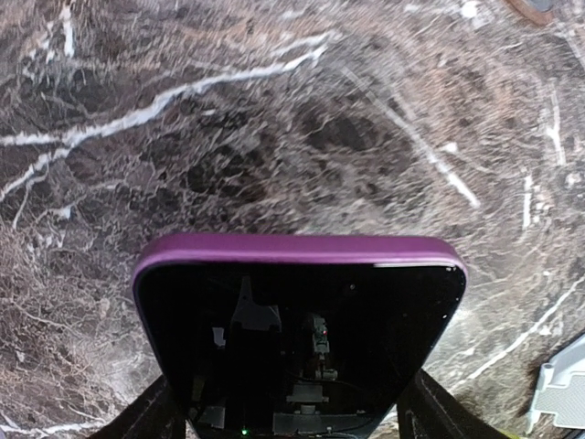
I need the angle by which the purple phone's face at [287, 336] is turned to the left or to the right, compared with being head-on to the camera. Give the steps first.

Normal (right, down, forward): x=0.04, y=0.46, z=-0.89
Result: Right by 2 deg

